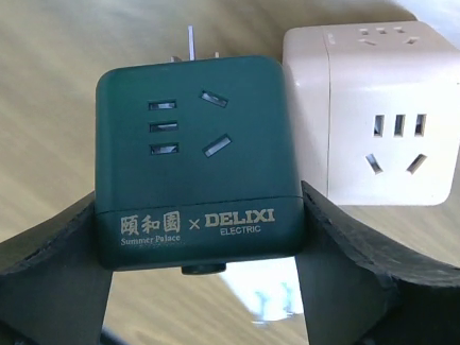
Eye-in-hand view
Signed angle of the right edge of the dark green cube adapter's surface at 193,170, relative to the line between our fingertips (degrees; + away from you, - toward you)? 0
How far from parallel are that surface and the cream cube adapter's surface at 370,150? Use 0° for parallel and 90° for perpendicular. 36°.
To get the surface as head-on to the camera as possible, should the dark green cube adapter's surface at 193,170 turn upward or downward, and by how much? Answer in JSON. {"turn": "down", "degrees": 9}
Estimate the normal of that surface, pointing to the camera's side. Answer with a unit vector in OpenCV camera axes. (0.01, -0.14, -0.99)
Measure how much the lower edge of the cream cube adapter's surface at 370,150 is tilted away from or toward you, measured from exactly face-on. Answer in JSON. {"direction": "away", "degrees": 25}
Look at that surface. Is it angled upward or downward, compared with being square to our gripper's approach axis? Up.
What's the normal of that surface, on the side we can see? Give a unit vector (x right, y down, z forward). (-0.06, 0.46, -0.89)
